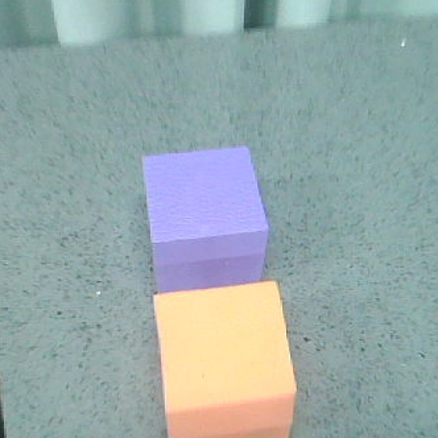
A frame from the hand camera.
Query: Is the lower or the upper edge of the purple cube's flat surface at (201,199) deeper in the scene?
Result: the upper edge
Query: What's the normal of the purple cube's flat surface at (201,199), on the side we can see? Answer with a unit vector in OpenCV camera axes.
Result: (0.01, -0.60, -0.80)
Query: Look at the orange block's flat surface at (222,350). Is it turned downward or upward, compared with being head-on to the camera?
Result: up
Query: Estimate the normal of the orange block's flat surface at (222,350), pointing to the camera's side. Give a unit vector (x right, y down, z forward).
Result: (0.01, -0.62, -0.78)
